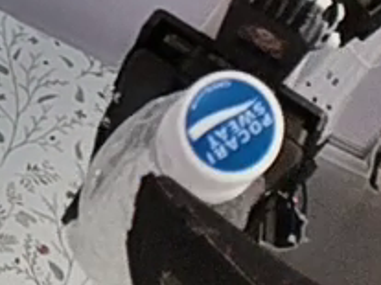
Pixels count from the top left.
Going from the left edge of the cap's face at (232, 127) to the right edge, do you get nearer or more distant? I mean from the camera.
more distant
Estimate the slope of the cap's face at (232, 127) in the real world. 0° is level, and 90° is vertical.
37 degrees
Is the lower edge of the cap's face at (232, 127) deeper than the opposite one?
no
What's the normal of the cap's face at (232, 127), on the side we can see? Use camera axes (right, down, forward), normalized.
x=0.16, y=-0.23, z=-0.96
